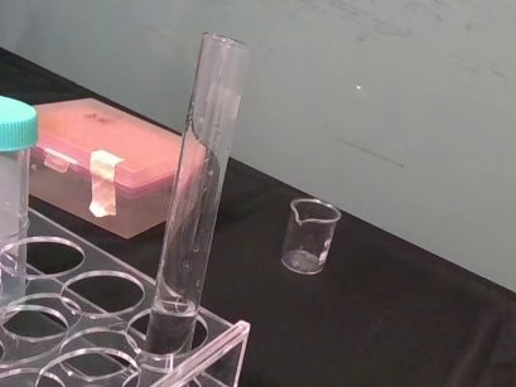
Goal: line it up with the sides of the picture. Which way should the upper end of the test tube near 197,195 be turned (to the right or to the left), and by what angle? Turn it 11 degrees to the left.
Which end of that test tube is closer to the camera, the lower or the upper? The upper end.
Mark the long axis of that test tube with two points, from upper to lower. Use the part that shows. 227,38 and 167,354
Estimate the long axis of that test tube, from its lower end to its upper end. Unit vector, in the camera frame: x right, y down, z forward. [0.21, -0.95, -0.24]
